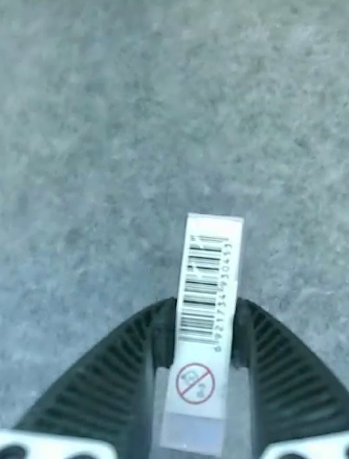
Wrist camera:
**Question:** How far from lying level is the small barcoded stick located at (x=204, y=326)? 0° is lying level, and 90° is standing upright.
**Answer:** 2 degrees

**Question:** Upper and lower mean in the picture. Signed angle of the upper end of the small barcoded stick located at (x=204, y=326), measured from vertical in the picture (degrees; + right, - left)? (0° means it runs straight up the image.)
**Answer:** 5

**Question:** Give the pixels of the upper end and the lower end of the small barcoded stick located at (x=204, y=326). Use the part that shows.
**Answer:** (x=214, y=215) and (x=192, y=453)

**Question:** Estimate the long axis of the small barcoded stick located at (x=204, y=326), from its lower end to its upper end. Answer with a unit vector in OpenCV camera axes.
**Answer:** x=0.10, y=-0.99, z=0.09

